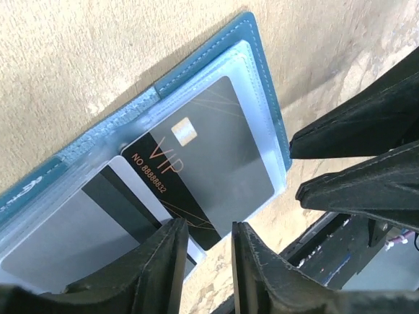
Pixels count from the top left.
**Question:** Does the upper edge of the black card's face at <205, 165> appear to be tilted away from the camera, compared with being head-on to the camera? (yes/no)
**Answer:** no

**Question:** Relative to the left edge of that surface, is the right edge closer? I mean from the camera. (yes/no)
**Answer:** no

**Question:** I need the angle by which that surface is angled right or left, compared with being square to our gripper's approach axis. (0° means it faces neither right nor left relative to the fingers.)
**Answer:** 38 degrees right

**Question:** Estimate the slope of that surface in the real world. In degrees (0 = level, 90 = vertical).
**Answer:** 3 degrees

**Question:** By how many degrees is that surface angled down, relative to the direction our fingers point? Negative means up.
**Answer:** -16

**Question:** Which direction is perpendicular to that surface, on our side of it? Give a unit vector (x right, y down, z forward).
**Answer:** (0.57, 0.39, -0.73)

